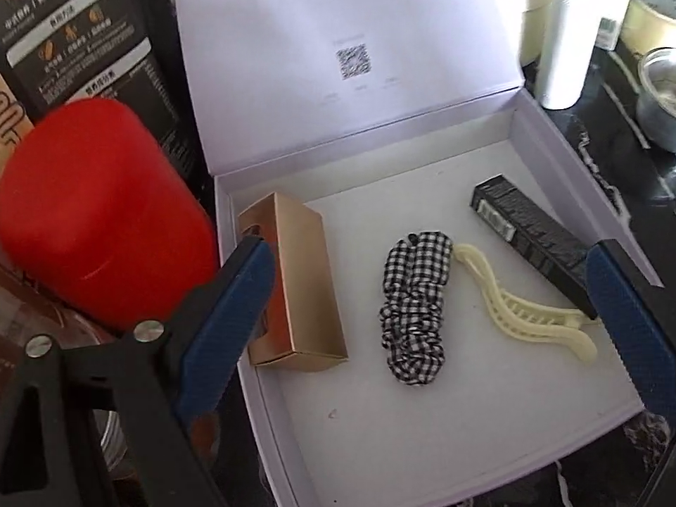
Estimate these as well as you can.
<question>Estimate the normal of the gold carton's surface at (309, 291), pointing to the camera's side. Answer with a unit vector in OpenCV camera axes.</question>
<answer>x=0.76, y=-0.40, z=-0.52</answer>
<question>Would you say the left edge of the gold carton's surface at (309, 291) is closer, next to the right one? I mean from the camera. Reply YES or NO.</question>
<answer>YES</answer>
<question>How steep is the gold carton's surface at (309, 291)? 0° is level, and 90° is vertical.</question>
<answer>60 degrees</answer>
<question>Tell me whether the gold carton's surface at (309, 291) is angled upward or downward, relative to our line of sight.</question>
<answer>Upward</answer>
